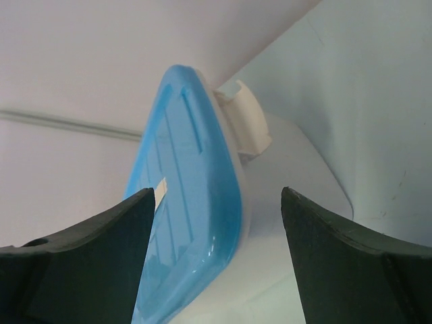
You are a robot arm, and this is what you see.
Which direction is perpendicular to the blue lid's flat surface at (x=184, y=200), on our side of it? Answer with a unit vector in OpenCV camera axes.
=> (-0.87, -0.13, -0.48)
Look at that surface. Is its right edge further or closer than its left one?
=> closer
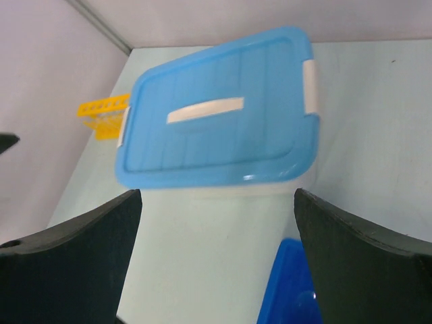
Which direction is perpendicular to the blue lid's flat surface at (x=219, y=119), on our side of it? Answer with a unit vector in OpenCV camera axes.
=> (-0.47, -0.34, -0.81)
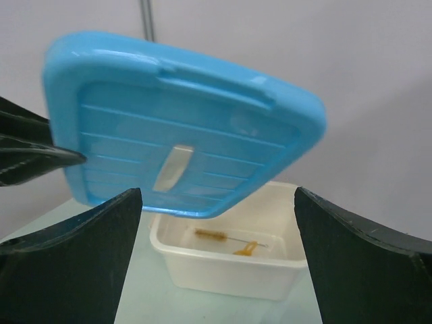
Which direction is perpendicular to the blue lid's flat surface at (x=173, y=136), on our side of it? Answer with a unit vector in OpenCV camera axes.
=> (0.00, 0.88, -0.48)
